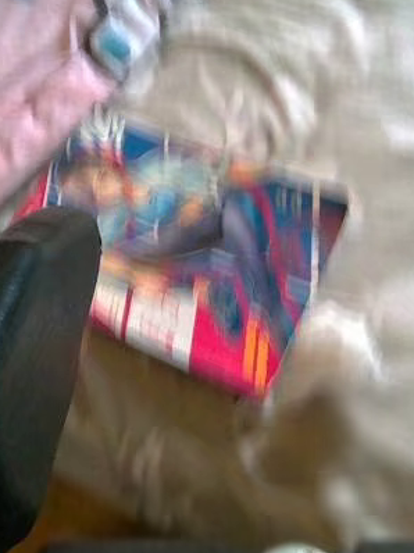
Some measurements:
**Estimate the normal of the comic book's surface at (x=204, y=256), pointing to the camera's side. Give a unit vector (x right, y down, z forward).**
(-0.09, -0.45, -0.89)

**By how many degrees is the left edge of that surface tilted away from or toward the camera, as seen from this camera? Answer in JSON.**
{"direction": "away", "degrees": 6}

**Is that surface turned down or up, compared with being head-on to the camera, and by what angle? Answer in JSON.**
{"direction": "up", "degrees": 29}

